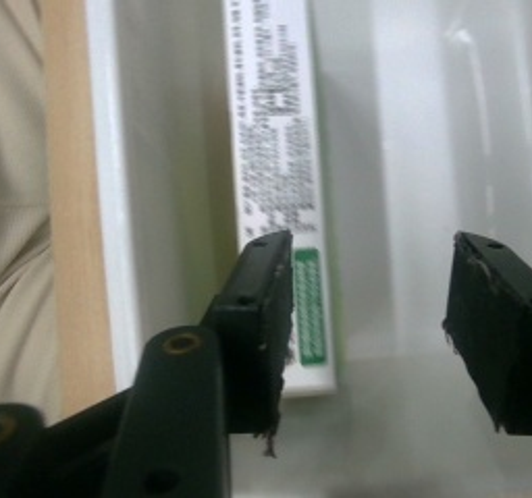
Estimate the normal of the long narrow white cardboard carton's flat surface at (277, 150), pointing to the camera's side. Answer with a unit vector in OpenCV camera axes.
(-0.14, -0.03, -0.99)
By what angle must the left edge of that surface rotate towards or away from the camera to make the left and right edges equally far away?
Turn it 6 deg towards the camera.
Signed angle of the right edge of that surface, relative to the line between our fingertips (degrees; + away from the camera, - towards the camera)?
0
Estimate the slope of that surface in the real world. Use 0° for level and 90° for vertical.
1 deg.
